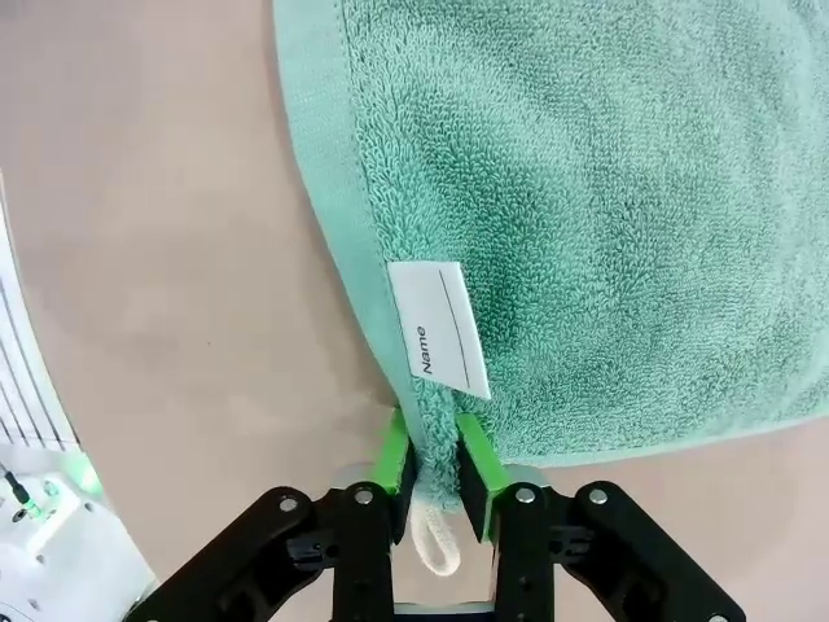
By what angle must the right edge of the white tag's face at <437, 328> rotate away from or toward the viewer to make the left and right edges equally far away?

Turn it away from the viewer by 29 deg

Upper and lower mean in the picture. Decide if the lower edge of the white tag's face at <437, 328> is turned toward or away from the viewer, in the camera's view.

Away

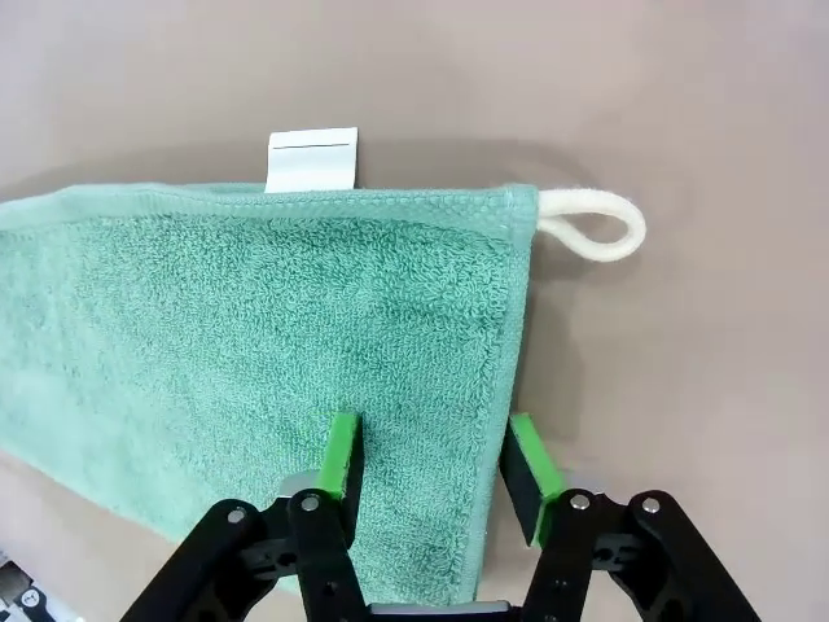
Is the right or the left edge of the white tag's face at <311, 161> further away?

Left

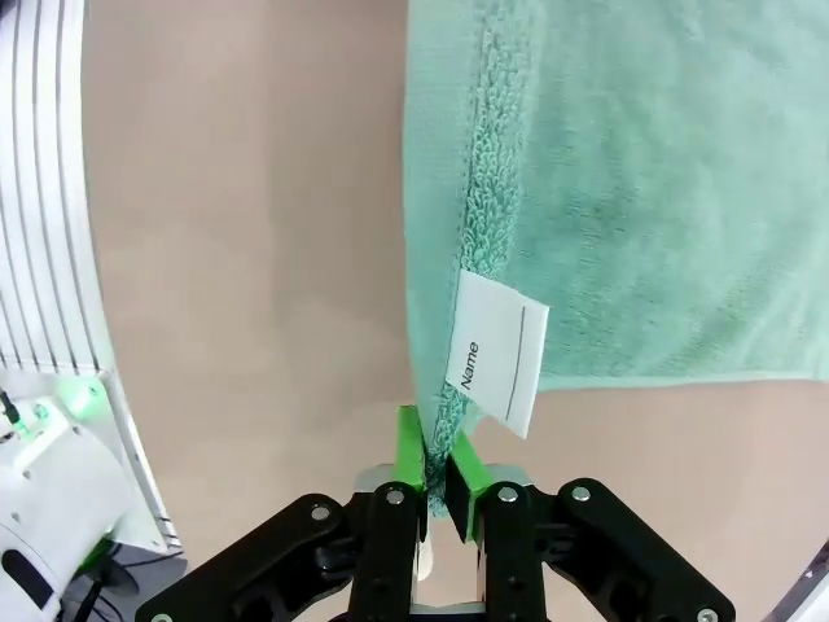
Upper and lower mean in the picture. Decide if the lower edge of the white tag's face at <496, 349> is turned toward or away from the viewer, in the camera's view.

Away

